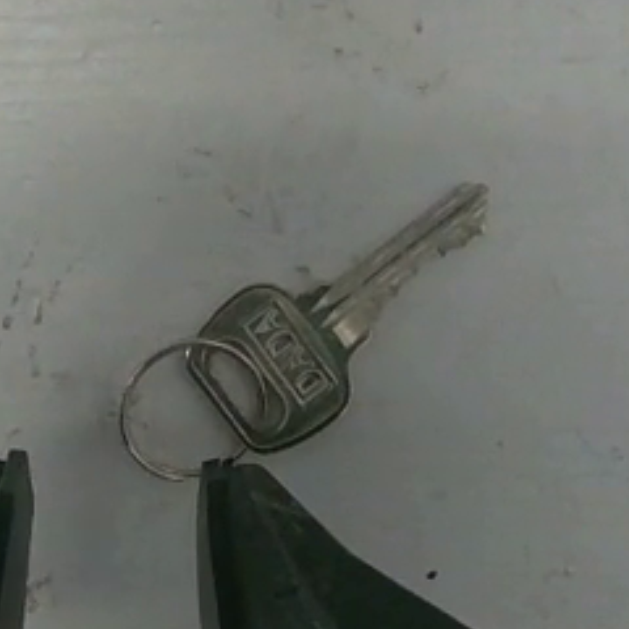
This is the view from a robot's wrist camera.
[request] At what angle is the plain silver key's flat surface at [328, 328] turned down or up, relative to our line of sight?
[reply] 7 deg down
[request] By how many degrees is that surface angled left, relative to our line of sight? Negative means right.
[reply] -15
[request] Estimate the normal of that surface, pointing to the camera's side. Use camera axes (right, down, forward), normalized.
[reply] (0.24, 0.10, -0.97)
